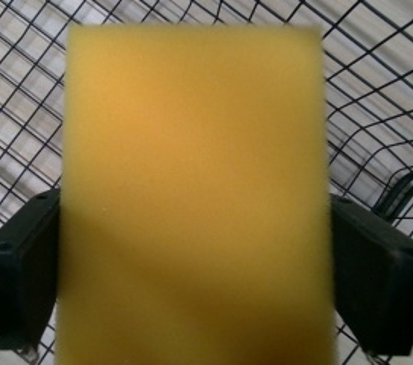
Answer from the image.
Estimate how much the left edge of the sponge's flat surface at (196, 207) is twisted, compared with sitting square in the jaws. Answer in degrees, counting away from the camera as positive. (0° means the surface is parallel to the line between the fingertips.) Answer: 0
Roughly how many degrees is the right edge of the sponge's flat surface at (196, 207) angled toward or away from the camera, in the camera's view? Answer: 7° away
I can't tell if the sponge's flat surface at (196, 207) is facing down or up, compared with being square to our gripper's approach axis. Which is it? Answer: up
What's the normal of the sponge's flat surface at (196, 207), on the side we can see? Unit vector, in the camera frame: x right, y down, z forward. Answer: [0.15, -0.04, -0.99]
